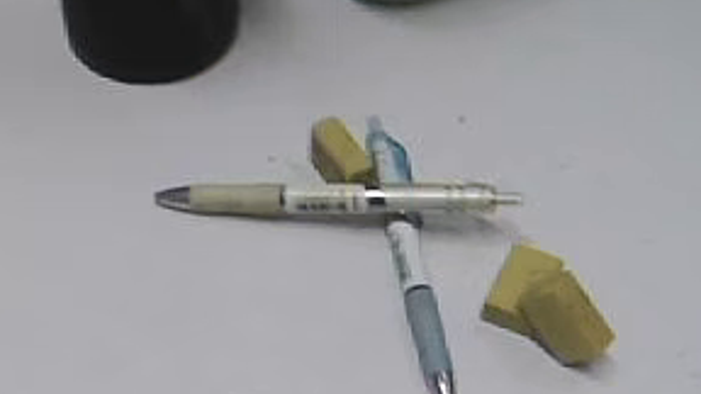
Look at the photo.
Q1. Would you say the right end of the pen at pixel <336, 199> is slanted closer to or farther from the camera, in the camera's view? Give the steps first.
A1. Ends: right <519, 197>; left <156, 201>
Axis, left to right (right, down, forward): (0.99, 0.00, -0.13)
Result: Closer

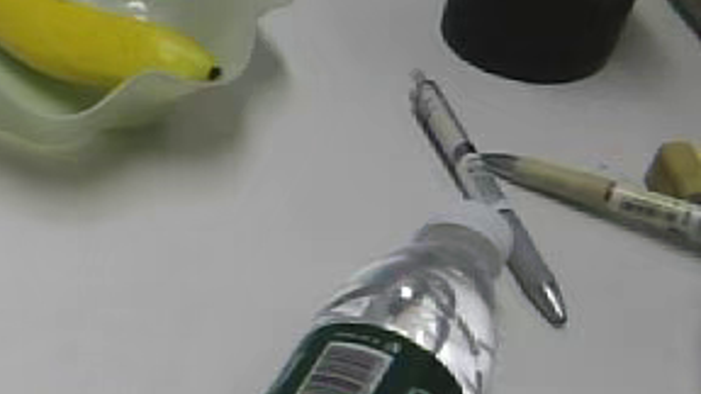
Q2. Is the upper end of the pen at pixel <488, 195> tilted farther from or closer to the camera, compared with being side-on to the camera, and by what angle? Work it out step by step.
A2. Ends: upper <410, 74>; lower <568, 322>
Axis, lower to upper (right, down, forward): (-0.36, -0.71, 0.61)
Result: Farther by 35°

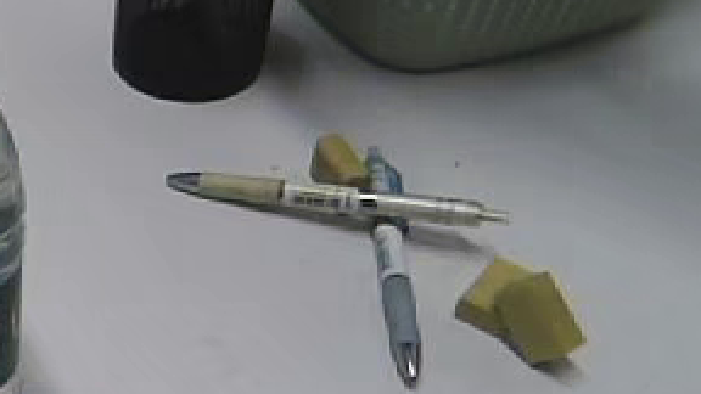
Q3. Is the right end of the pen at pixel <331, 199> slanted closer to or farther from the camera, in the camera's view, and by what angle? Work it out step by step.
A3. Ends: right <507, 217>; left <168, 182>
Axis, left to right (right, down, forward): (0.99, 0.13, -0.10)
Result: Closer by 7°

